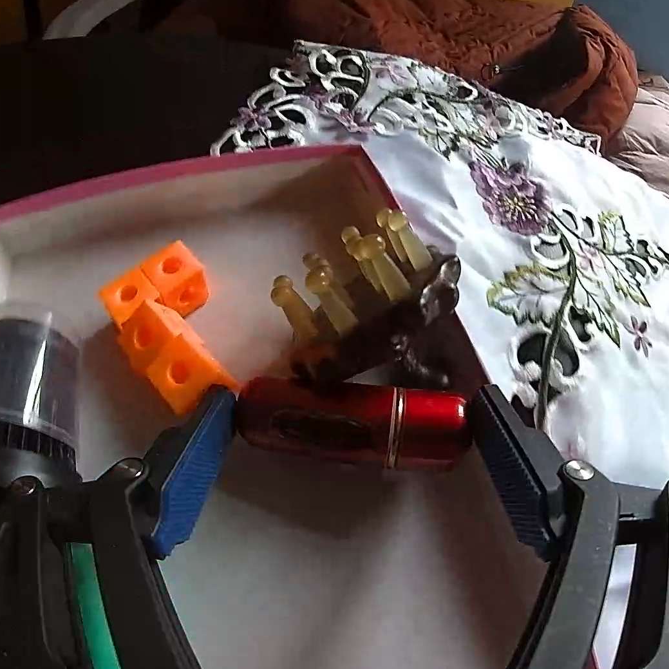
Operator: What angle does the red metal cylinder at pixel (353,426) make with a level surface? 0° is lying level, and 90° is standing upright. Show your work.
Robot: Ends: right (471,432); left (235,411)
Axis, left to right (right, down, forward): x=0.99, y=0.10, z=-0.06
Up: x=0.17, y=-0.43, z=-0.89
Result: 10°
